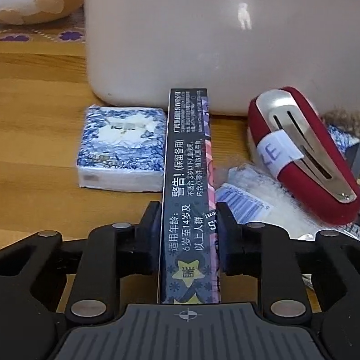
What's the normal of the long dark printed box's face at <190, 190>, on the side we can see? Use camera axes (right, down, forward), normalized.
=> (-0.04, -0.73, -0.68)
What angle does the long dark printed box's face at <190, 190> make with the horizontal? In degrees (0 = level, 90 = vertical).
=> 12°
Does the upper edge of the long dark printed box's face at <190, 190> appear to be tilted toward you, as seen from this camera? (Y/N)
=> N
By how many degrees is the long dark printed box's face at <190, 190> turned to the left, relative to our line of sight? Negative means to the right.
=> 1
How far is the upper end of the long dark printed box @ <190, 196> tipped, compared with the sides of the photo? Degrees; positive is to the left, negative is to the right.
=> 0
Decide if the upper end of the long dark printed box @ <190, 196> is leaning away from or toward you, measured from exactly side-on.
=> Away
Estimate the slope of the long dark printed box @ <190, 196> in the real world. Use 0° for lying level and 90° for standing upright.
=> 2°
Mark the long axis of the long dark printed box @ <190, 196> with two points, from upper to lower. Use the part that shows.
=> <190, 88> and <190, 304>
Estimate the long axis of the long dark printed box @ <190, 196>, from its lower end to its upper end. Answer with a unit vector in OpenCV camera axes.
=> (0.02, -0.69, 0.73)
